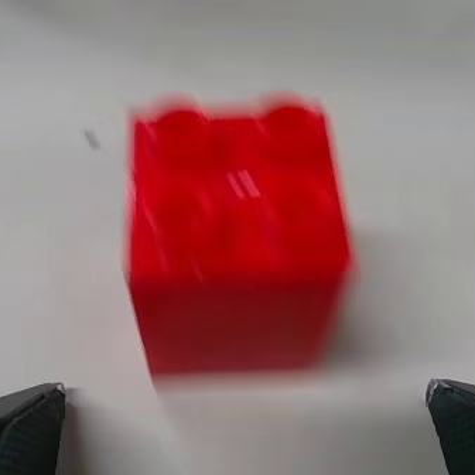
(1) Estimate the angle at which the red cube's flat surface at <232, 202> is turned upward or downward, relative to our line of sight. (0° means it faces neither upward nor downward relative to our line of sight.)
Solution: 36 degrees up
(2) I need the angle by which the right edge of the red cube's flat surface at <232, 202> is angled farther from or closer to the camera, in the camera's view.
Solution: 2 degrees farther
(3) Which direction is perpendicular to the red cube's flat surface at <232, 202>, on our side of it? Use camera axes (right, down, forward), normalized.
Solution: [0.03, -0.55, -0.84]
